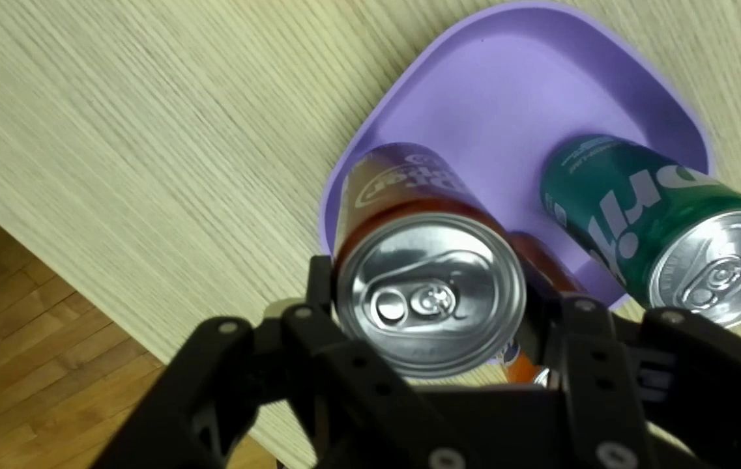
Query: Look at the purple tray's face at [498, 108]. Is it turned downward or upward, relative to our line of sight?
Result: Down
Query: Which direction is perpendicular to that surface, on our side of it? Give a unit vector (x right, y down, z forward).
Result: x=0.01, y=0.46, z=-0.89
